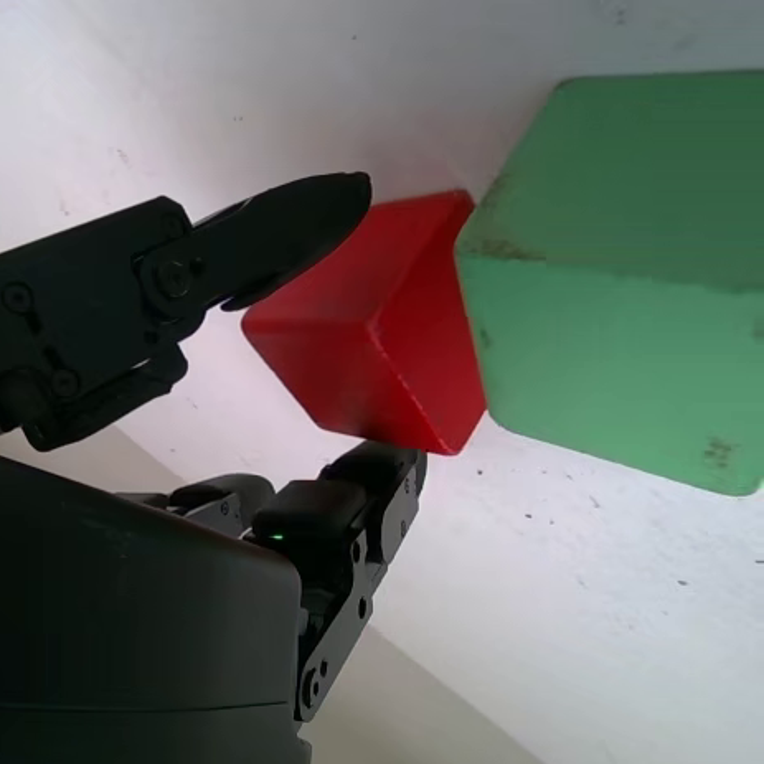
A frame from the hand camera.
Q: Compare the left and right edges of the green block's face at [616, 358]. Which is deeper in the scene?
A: the left edge
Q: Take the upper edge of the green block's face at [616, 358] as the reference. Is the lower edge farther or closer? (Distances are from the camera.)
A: farther
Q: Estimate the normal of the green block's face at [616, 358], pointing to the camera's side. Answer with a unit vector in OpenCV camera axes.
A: (-0.50, 0.73, -0.46)
